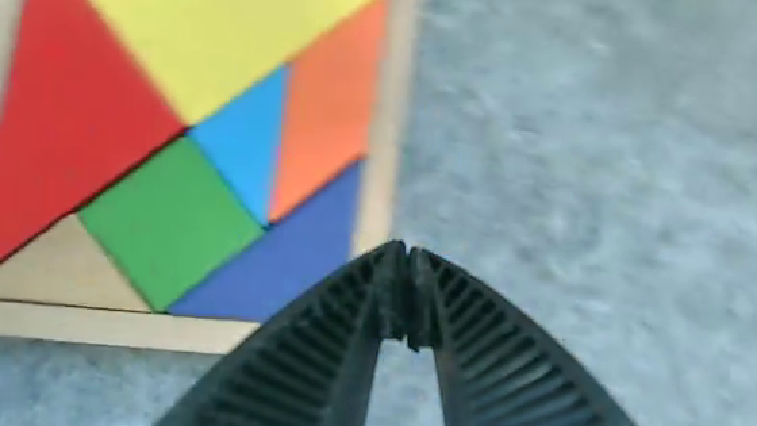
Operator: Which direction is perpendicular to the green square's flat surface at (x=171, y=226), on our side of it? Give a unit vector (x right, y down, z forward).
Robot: (0.00, 0.03, -1.00)
